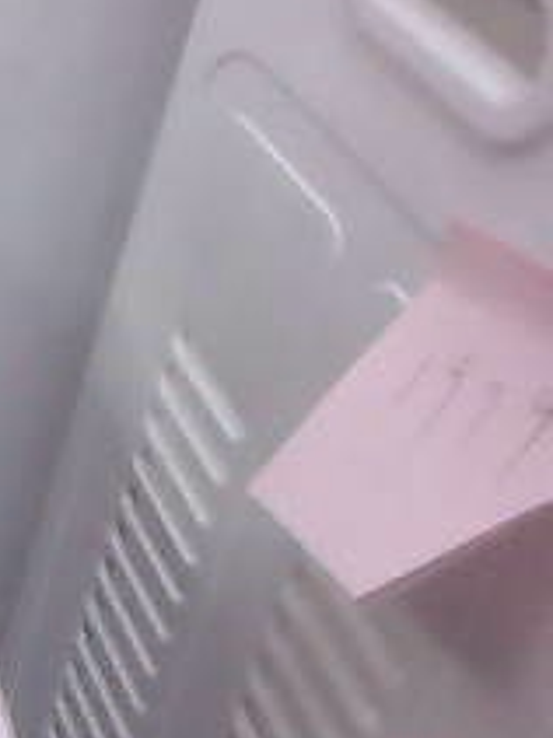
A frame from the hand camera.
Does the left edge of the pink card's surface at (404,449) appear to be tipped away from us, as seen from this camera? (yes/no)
Yes.

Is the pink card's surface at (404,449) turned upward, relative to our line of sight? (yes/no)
Yes.

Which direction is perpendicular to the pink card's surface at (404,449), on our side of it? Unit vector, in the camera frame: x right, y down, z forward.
(-0.62, -0.42, -0.66)

